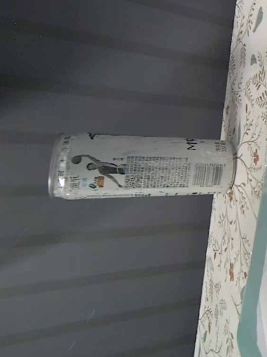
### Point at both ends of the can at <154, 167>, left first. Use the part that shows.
<49, 165> and <234, 168>

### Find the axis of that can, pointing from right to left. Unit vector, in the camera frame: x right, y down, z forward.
[-1.00, -0.05, -0.01]

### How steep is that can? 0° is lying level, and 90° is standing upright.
90°

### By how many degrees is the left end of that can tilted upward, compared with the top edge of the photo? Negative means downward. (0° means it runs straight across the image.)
1

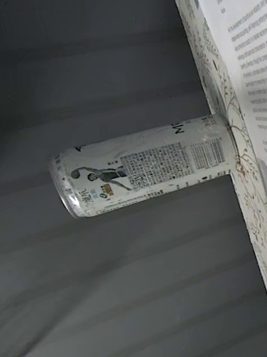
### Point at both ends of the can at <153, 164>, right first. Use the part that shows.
<233, 142> and <57, 190>

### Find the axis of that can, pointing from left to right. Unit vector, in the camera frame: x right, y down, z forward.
[0.95, -0.32, -0.04]

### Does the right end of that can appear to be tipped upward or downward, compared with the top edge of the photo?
Up

